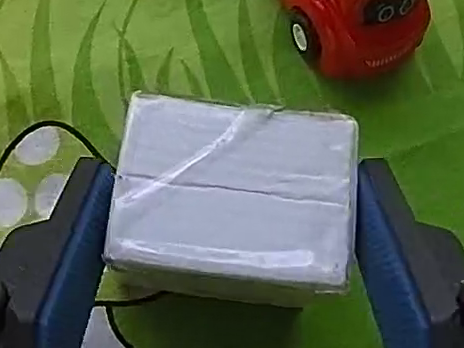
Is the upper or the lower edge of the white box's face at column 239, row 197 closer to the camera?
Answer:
Lower.
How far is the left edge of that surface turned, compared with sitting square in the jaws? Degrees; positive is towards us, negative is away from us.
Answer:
4
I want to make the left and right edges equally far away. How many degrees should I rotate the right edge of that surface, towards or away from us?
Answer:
Turn it towards us by 6°.
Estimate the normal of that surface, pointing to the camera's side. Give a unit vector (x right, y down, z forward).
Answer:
(0.08, -0.28, -0.96)
